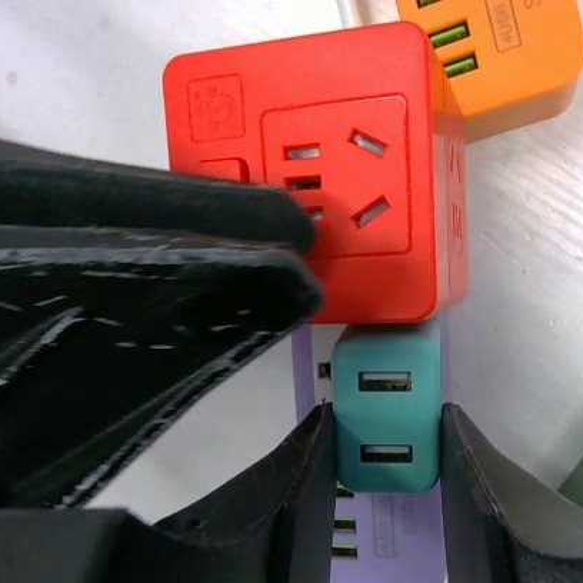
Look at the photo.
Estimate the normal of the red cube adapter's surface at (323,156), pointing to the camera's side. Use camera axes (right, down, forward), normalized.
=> x=-0.36, y=0.03, z=-0.93
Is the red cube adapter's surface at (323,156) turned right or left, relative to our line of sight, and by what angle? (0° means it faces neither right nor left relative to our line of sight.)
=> 18° left.
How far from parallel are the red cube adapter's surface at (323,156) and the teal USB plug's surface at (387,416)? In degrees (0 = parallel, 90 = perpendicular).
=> 6°.
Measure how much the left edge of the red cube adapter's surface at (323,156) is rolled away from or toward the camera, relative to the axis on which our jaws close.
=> 11° away.
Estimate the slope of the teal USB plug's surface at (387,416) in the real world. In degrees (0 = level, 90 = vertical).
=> 6°.
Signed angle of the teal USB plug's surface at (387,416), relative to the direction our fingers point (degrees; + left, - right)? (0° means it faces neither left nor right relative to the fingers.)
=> 7
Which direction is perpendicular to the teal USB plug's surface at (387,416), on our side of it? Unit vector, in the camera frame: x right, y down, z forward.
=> x=-0.27, y=0.07, z=-0.96
